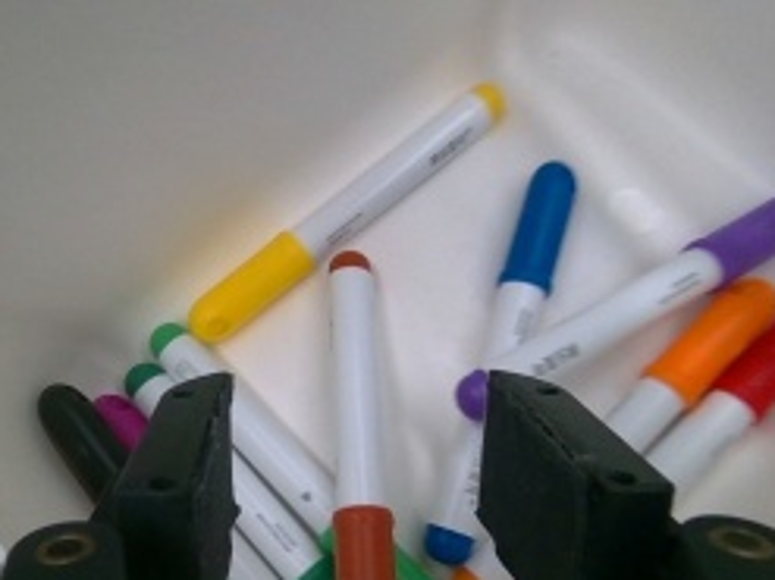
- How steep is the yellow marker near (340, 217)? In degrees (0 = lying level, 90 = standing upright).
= 2 degrees.
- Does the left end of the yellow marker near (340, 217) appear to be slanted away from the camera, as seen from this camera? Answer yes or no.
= No.
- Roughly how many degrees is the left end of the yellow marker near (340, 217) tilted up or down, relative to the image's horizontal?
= 39 degrees down.
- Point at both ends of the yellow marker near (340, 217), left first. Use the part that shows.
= (195, 333) and (500, 90)
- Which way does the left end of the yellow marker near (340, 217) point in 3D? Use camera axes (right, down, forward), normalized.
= (-0.75, 0.61, -0.26)
